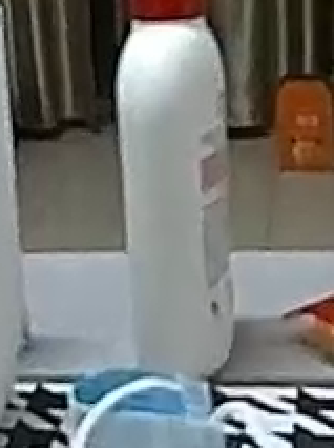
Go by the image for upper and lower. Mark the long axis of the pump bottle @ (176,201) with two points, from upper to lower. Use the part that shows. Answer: (168,22) and (183,380)
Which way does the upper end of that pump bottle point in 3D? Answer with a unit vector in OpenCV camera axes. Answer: [-0.04, -0.95, -0.30]
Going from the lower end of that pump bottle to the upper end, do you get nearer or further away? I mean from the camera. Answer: Nearer.
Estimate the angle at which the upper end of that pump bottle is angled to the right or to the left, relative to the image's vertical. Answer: To the left by 2°.
